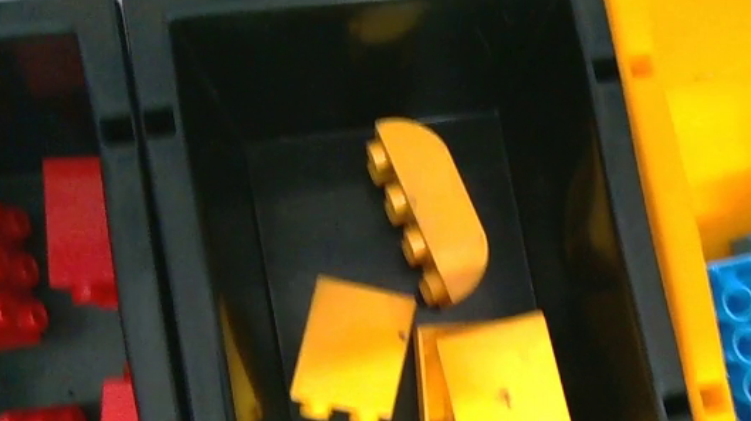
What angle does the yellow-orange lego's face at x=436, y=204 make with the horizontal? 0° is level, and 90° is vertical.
1°

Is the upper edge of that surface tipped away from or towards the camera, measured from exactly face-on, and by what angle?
away by 15°

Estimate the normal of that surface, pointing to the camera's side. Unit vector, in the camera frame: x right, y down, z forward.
[-0.01, -0.25, -0.97]

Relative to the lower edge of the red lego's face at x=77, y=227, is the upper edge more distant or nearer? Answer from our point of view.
more distant

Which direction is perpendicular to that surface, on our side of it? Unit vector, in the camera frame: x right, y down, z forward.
[0.00, -0.25, -0.97]

